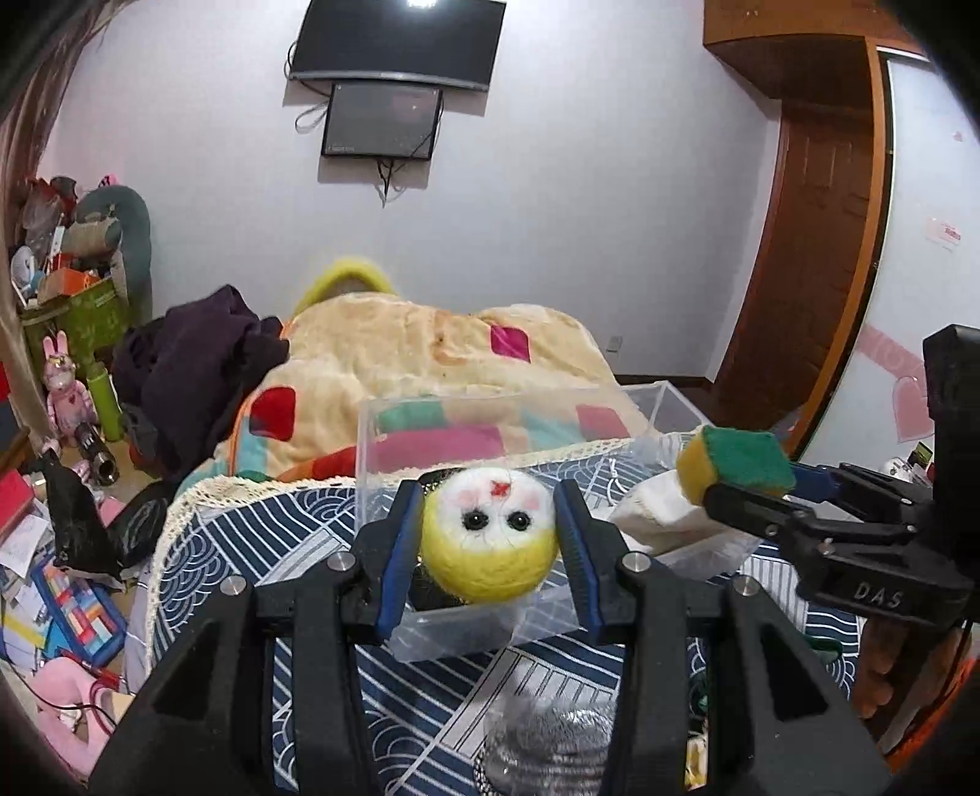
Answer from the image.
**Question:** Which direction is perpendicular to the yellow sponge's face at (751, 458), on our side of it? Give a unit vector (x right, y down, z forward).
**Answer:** x=0.17, y=-0.70, z=-0.69

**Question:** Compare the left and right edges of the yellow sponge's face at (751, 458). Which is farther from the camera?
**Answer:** right

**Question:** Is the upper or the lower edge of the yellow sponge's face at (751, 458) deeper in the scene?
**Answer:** upper

